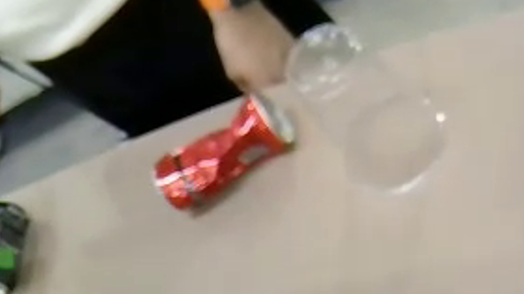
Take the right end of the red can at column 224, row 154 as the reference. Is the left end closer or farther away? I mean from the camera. farther away
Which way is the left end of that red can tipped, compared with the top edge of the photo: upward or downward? down
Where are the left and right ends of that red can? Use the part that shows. column 164, row 195 and column 285, row 113
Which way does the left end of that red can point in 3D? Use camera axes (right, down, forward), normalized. [-0.80, 0.54, 0.25]
